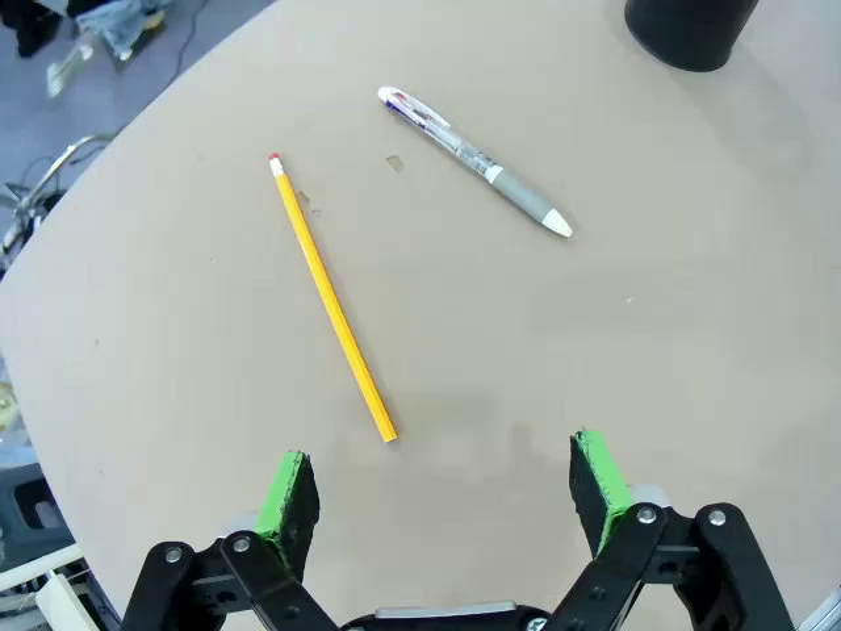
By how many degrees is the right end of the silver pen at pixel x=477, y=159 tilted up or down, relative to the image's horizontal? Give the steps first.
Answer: Ends: right x=569, y=236; left x=380, y=88
Result: down by 38 degrees
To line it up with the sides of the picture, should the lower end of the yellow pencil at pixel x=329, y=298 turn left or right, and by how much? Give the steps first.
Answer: Ends: lower x=391, y=440; upper x=272, y=154
Result: turn it left by 23 degrees
